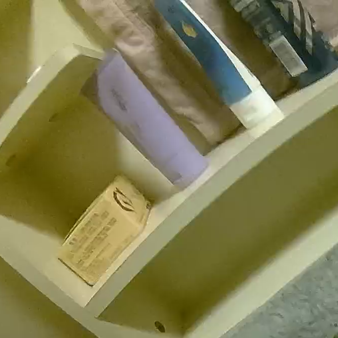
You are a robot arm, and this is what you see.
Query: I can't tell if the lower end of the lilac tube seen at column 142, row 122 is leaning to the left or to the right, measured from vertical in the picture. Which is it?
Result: to the right
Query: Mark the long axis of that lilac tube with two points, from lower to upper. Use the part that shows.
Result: column 192, row 182 and column 95, row 64
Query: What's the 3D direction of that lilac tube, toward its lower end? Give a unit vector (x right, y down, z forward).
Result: (0.65, 0.76, 0.05)
